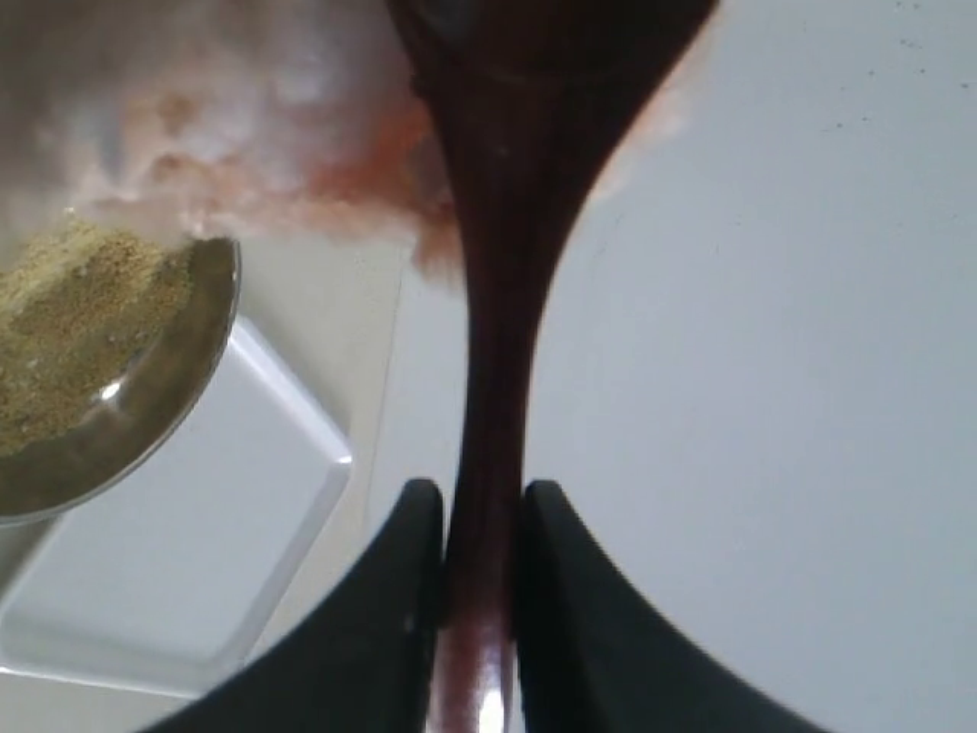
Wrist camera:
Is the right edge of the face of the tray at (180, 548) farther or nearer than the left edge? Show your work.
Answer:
Normal (right, down, forward): x=0.89, y=0.34, z=-0.30
Result: Farther
